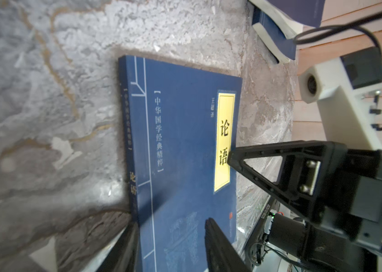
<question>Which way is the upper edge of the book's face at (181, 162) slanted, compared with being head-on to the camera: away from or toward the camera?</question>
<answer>Toward.</answer>
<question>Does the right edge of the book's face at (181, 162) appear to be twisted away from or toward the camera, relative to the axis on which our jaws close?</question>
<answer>Away.</answer>
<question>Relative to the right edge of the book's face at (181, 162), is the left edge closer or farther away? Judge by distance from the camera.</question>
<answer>Closer.</answer>
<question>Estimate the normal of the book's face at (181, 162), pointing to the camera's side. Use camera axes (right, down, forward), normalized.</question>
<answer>(0.75, 0.09, -0.65)</answer>
